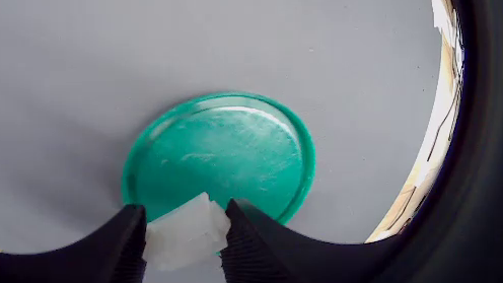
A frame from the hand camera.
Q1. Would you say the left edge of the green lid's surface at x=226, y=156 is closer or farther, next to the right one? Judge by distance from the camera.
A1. closer

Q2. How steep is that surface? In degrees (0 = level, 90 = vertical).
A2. 1°

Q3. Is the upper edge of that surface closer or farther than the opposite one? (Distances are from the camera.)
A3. closer

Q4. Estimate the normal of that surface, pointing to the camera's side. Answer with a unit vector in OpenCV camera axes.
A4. x=0.25, y=0.30, z=-0.92

